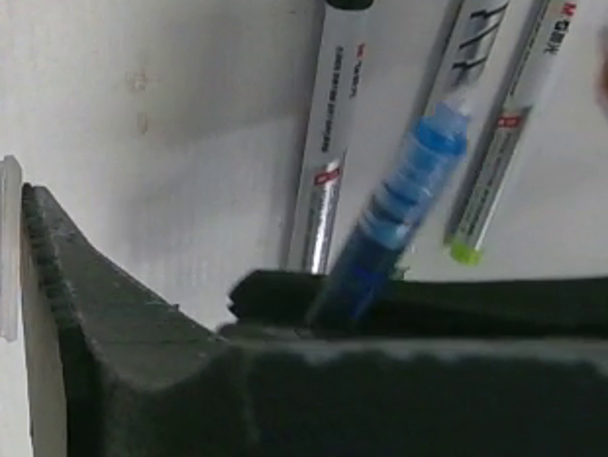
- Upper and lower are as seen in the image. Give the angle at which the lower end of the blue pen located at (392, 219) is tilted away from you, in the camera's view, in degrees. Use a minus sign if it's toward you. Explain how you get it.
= Ends: lower (323, 333); upper (462, 100)
Axis, upper to lower (right, down, forward): (-0.32, 0.67, 0.67)
Result: 40
